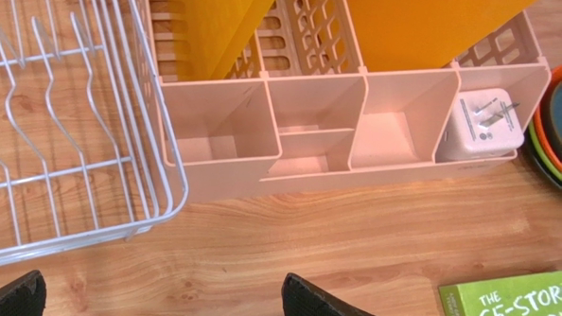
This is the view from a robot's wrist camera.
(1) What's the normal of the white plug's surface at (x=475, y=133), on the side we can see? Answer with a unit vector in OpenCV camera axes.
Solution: [0.29, -0.38, -0.88]
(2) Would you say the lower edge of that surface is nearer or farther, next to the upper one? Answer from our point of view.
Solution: nearer
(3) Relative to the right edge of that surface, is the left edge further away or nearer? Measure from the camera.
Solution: nearer
